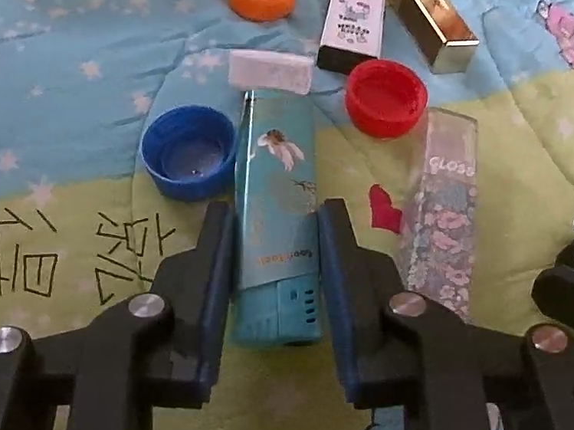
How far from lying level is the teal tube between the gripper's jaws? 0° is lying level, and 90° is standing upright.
5°

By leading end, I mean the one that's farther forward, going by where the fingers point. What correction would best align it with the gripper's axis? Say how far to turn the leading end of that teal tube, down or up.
turn it down by 37°

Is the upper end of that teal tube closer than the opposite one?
no

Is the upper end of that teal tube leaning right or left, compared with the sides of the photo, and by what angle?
0°

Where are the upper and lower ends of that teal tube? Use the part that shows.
(275, 90) and (276, 348)

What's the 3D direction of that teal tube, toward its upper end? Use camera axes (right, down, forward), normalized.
(-0.01, -0.92, 0.38)

